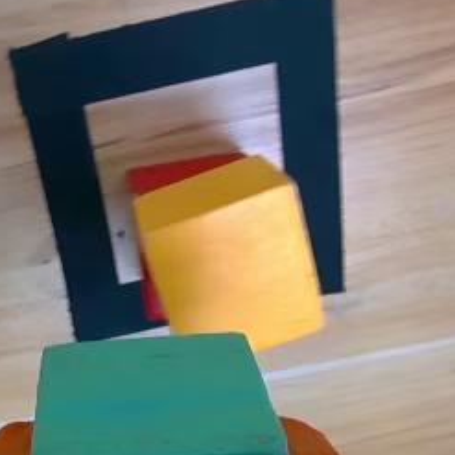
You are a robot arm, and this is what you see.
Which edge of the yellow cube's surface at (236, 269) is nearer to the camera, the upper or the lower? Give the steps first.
Normal (right, down, forward): x=0.16, y=0.26, z=-0.95
Result: the upper edge
